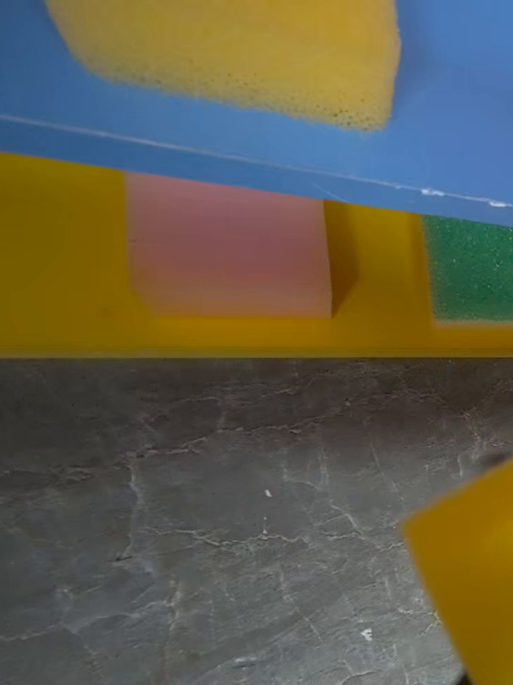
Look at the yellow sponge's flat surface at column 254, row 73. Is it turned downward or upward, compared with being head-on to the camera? downward
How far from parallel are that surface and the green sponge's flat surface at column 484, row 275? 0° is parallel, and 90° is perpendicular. 88°
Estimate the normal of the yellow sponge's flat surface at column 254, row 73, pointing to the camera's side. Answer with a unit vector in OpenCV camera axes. (0.01, 0.93, -0.37)
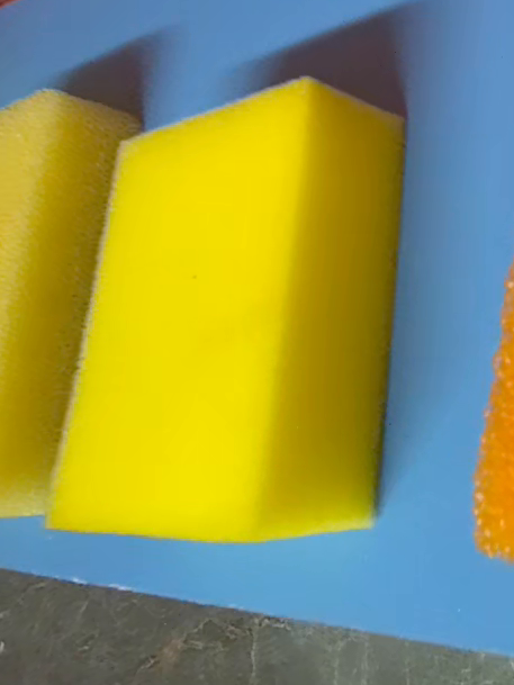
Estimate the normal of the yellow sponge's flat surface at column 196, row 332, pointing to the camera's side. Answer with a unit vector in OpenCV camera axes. (-0.78, -0.14, -0.61)
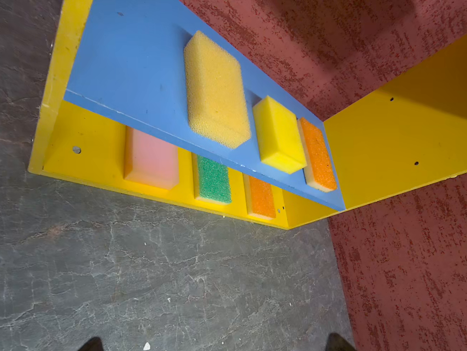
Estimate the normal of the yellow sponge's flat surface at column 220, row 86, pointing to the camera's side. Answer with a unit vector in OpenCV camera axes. (0.68, -0.40, -0.61)
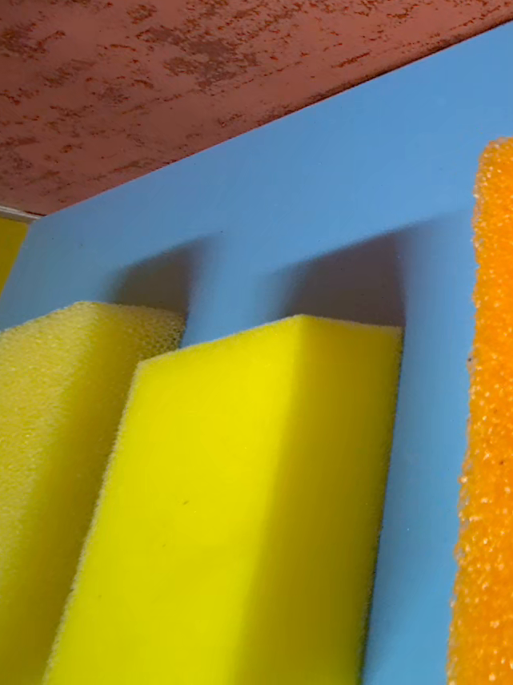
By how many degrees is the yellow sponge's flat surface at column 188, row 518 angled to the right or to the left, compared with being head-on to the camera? 61° to the left
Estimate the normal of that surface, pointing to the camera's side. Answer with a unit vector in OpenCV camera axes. (-0.85, -0.21, -0.49)
